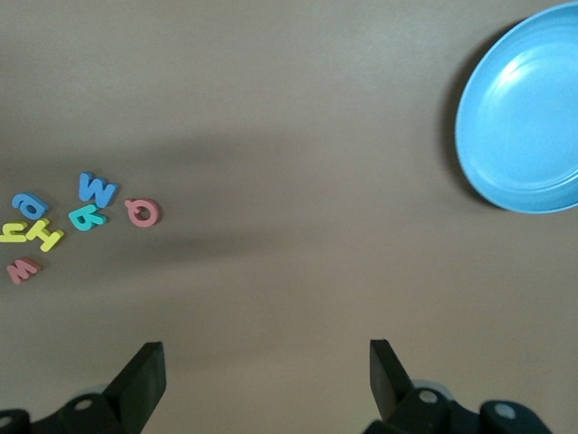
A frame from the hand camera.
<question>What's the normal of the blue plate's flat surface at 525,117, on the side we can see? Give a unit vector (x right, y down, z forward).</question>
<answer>[0.01, 0.32, -0.95]</answer>
